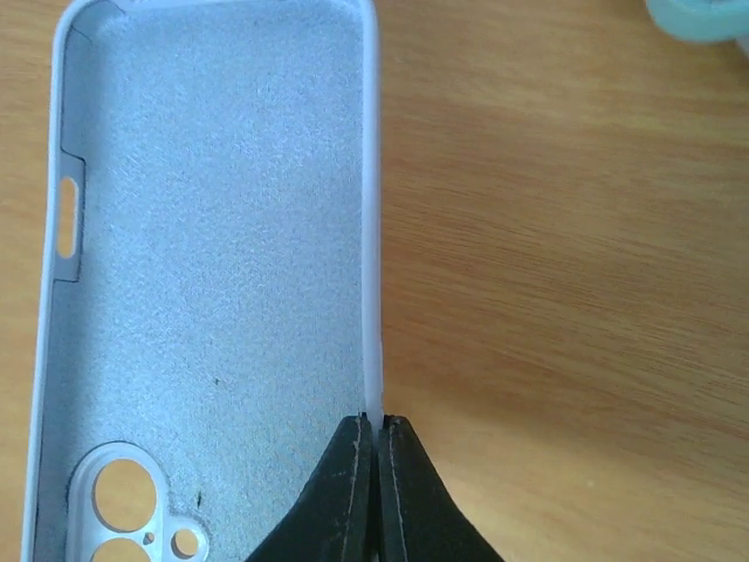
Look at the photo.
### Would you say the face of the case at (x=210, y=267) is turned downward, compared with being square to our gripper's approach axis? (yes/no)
no

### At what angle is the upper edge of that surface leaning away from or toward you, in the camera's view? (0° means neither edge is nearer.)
away from me by 6 deg

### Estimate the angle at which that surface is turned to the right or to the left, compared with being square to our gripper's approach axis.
to the left by 8 deg

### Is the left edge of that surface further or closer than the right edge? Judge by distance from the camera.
further

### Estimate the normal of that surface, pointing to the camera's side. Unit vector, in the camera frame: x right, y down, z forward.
(-0.13, -0.07, -0.99)

